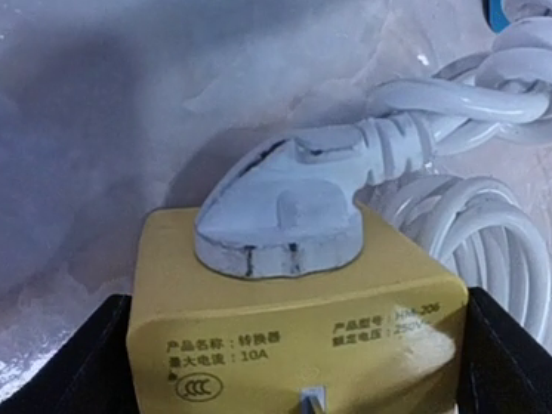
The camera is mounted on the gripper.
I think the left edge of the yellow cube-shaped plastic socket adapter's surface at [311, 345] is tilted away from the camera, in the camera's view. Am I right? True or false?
False
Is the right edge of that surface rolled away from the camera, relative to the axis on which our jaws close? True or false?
True
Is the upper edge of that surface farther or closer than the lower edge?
Closer
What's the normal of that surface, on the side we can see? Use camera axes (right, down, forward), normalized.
(0.15, 0.26, -0.95)
